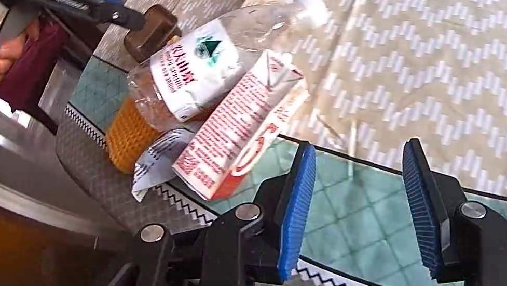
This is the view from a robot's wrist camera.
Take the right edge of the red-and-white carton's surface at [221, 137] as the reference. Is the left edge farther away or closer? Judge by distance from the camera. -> Farther away
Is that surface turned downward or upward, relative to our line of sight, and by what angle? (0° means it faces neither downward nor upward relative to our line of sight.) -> 1 degree upward
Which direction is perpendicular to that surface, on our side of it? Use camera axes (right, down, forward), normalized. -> (-0.12, -0.01, -0.99)
